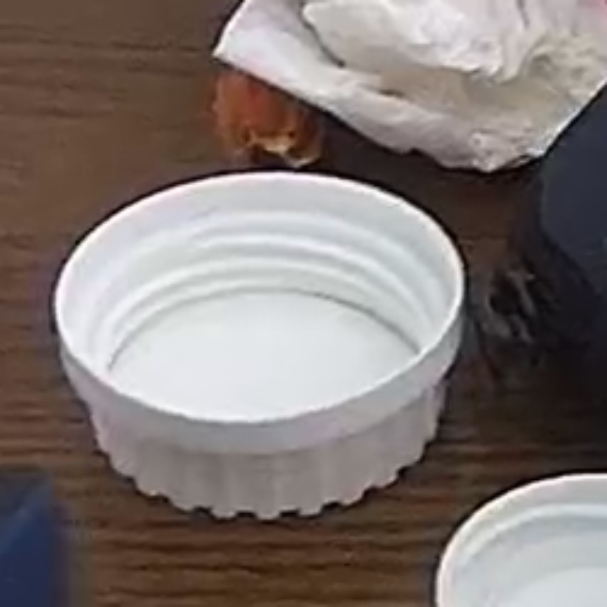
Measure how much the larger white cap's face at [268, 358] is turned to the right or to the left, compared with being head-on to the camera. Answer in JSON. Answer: {"direction": "left", "degrees": 5}
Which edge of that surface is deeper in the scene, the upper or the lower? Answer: Upper
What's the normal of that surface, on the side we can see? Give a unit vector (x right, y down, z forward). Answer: (-0.05, -0.74, -0.67)
